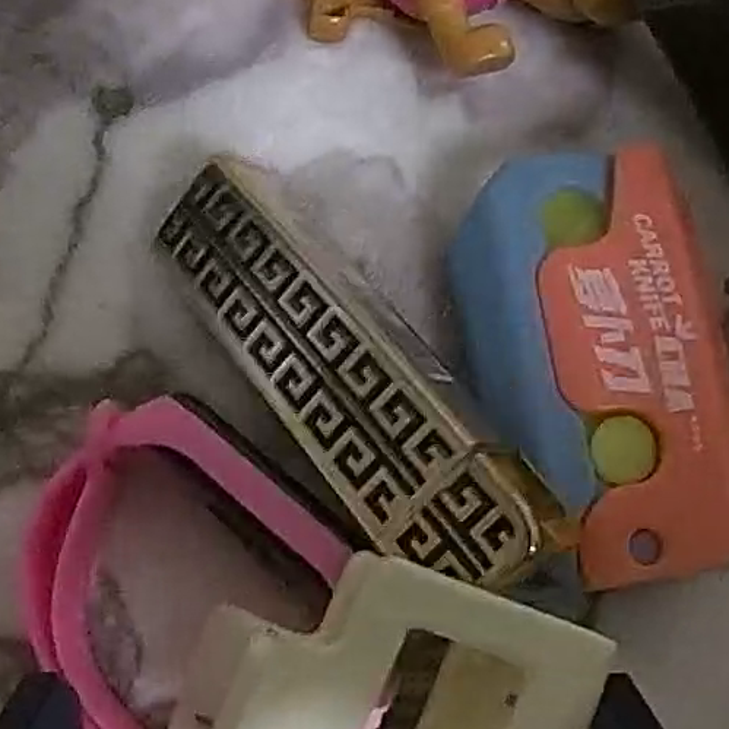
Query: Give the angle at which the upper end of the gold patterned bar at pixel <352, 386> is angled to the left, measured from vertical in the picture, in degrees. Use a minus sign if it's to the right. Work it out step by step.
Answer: Ends: upper <182, 185>; lower <518, 590>
Result: 40
